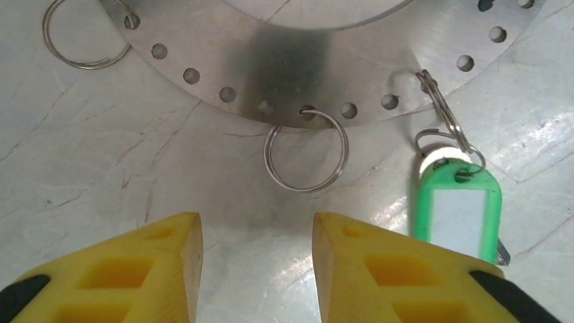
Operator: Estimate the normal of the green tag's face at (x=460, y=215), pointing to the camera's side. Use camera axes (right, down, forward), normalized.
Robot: (-0.05, 0.35, -0.94)
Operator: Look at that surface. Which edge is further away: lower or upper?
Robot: lower
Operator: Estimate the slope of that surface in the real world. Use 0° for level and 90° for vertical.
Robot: 6°
